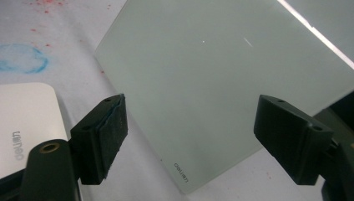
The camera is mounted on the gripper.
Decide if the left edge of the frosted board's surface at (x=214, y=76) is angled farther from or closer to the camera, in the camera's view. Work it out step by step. Normal (right, down, forward): [-0.50, 0.07, -0.87]
Result: farther
